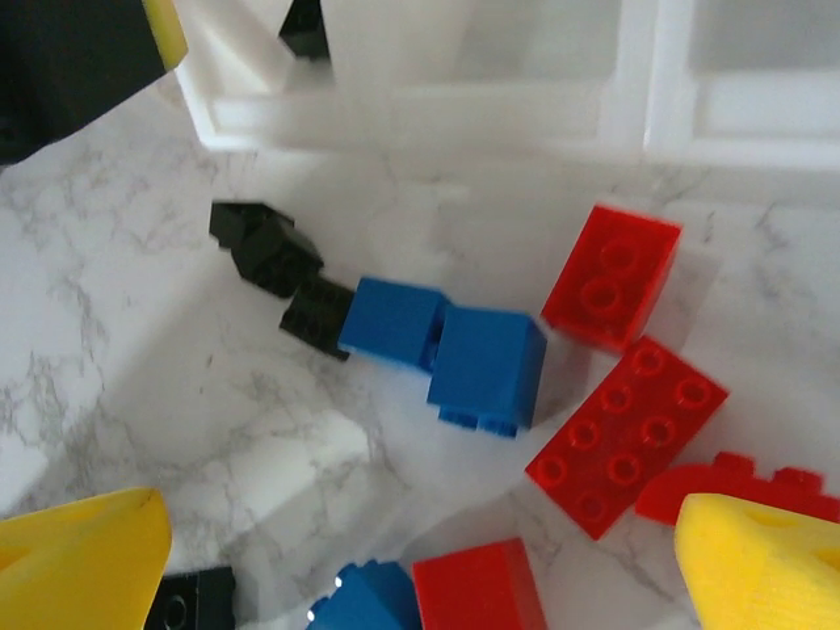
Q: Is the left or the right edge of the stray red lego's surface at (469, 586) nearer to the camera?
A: Right.
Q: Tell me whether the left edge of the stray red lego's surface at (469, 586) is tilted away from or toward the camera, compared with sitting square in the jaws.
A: Away.
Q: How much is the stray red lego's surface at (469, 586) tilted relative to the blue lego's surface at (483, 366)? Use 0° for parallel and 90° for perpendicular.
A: 0°.
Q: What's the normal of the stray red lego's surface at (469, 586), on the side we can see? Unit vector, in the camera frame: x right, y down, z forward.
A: x=-0.40, y=-0.32, z=-0.86
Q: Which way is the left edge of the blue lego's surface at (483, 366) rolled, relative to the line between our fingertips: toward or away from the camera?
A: Away.
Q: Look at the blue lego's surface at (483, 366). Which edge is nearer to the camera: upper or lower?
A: Lower.
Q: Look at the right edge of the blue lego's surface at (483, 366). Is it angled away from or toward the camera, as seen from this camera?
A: Toward.
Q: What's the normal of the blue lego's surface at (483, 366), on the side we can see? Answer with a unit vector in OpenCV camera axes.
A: x=-0.41, y=-0.32, z=-0.85
